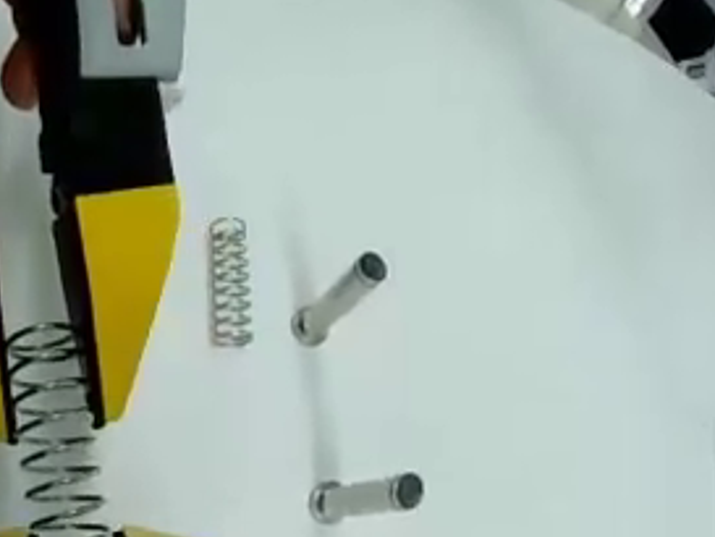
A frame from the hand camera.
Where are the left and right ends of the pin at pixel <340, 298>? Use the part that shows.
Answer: <296, 337> and <382, 259>
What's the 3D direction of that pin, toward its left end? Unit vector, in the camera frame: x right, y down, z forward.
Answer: x=-0.46, y=0.43, z=0.78
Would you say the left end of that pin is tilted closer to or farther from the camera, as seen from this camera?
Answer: farther from the camera
